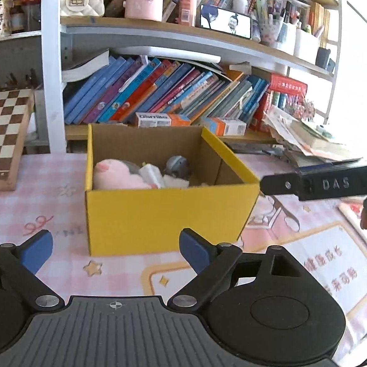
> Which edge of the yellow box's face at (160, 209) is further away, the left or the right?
The right edge.
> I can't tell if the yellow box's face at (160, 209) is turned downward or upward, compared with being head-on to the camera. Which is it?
Downward.
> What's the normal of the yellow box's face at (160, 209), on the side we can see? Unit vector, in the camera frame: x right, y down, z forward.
[0.32, 0.57, -0.76]
